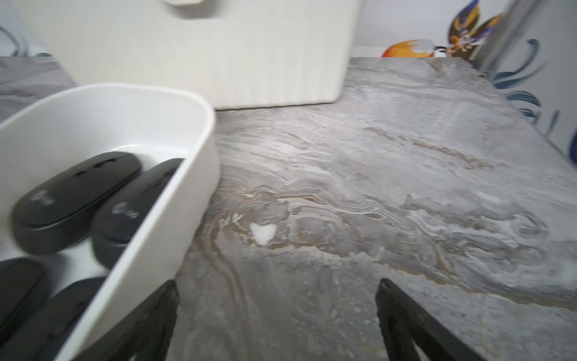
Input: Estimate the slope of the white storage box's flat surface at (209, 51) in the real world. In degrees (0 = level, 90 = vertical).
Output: 86°
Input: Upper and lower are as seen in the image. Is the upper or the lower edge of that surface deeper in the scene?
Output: the lower edge
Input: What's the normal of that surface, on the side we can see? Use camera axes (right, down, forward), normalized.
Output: x=0.11, y=0.82, z=-0.56
